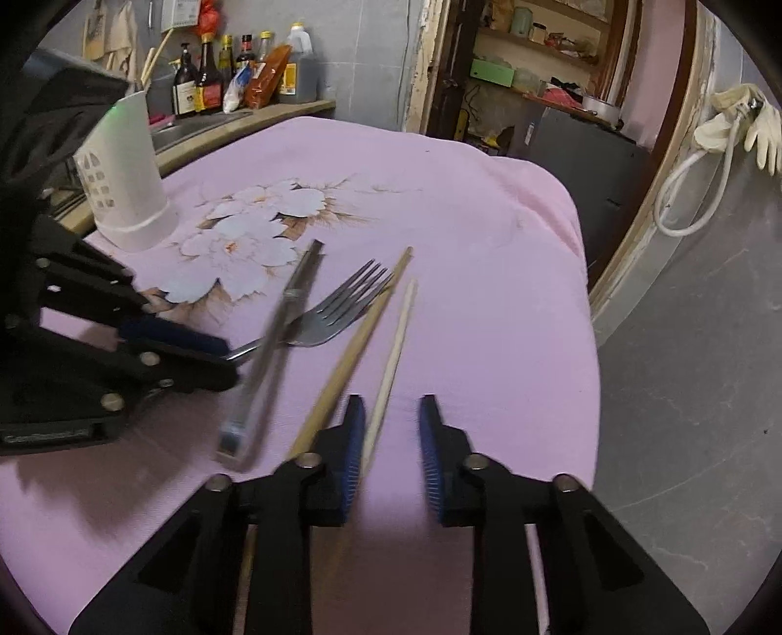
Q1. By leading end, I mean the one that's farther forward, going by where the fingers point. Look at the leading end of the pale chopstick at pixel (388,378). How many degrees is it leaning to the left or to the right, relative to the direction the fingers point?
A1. to the right by 16 degrees

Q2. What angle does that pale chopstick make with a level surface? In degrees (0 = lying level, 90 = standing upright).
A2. 2 degrees

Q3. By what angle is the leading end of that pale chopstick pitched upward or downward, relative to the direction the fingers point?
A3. upward by 33 degrees

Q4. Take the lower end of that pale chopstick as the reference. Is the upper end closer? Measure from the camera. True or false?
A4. false

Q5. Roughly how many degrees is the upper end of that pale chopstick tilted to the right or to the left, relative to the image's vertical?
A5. to the right by 15 degrees

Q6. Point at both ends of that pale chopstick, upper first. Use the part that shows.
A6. (414,279) and (360,476)

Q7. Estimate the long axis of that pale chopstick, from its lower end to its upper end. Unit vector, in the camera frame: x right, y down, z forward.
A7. x=0.22, y=-0.71, z=0.67

